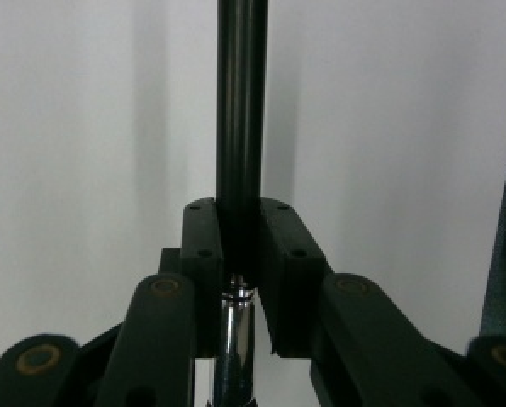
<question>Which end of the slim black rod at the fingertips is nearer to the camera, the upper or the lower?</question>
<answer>The upper end.</answer>
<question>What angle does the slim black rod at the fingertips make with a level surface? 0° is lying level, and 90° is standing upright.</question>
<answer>7°.</answer>
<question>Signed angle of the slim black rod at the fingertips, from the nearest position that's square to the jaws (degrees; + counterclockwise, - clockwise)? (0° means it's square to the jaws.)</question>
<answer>1</answer>
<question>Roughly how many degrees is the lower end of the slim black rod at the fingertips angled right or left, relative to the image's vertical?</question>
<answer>0°.</answer>
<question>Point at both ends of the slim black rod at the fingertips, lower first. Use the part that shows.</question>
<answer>[239, 282] and [240, 0]</answer>
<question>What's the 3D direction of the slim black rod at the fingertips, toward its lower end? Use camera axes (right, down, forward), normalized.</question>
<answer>[-0.01, 0.96, 0.29]</answer>
